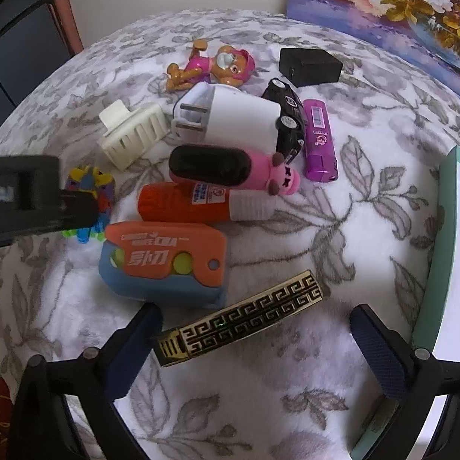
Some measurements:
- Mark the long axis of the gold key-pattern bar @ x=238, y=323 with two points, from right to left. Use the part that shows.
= x=318, y=285 and x=155, y=353
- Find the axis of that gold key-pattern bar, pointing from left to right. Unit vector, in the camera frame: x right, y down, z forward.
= [0.92, -0.38, 0.05]
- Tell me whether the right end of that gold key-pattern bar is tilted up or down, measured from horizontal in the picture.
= up
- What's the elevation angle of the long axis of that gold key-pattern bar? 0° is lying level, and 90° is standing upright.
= 0°
